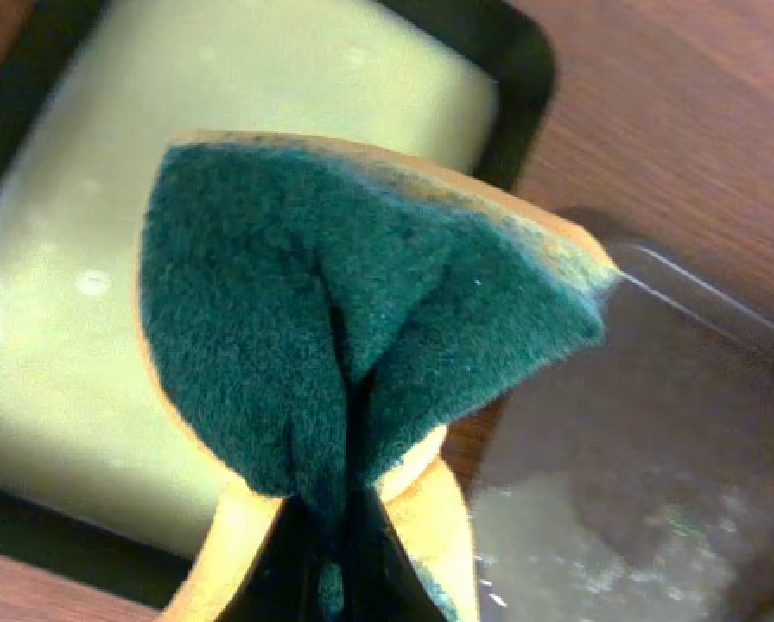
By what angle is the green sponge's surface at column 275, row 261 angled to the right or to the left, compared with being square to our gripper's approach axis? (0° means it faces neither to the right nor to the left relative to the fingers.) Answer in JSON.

{"direction": "left", "degrees": 2}

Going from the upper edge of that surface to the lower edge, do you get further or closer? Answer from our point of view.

Closer.

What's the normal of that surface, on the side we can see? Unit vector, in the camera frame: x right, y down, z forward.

(0.06, -0.14, -0.99)

